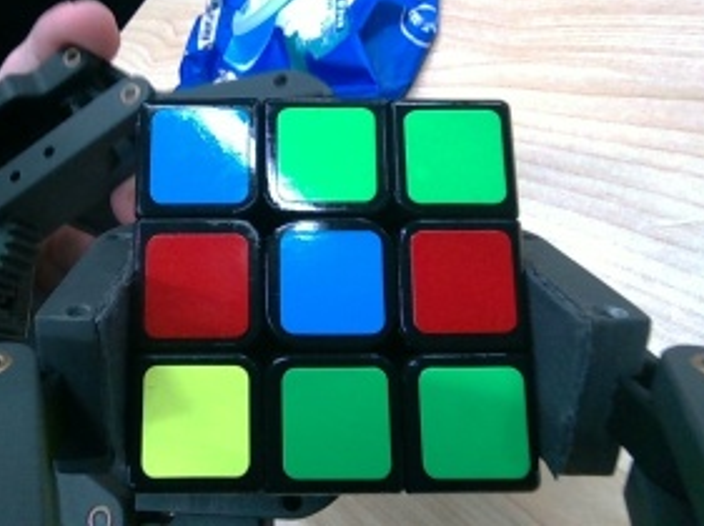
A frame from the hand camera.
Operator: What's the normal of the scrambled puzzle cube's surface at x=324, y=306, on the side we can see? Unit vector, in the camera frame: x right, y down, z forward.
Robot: x=0.16, y=-0.13, z=-0.98
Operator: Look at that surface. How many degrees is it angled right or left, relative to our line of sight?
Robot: right by 6°
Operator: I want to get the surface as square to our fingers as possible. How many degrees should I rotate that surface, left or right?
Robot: 0°
